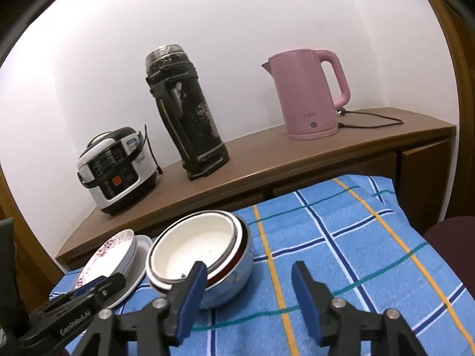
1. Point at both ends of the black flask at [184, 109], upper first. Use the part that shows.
[161, 47] and [210, 173]
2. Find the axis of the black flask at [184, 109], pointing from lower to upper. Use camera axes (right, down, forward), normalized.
x=-0.32, y=-0.88, z=-0.35
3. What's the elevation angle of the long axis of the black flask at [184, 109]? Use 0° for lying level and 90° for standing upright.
89°
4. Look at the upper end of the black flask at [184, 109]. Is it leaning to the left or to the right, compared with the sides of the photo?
Left
